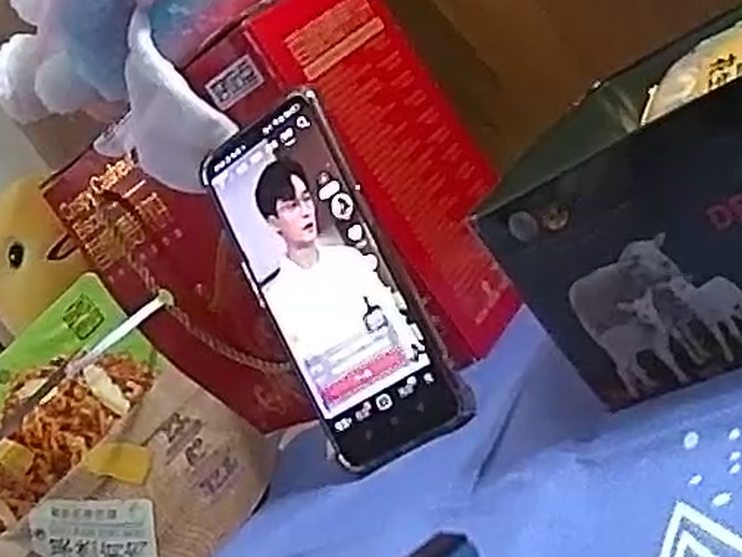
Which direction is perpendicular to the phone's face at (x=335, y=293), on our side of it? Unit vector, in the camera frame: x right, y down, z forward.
(-0.51, 0.15, -0.85)
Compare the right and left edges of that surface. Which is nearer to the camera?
right
